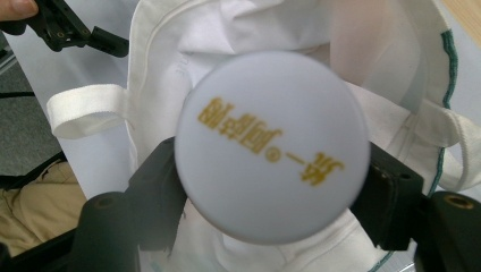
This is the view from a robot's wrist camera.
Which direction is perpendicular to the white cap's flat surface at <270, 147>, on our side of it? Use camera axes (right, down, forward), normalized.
(-0.05, -0.14, -0.99)
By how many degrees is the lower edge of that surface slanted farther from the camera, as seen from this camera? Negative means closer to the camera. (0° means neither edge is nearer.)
-6
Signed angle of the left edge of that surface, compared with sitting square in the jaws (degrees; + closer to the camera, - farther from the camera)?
-3
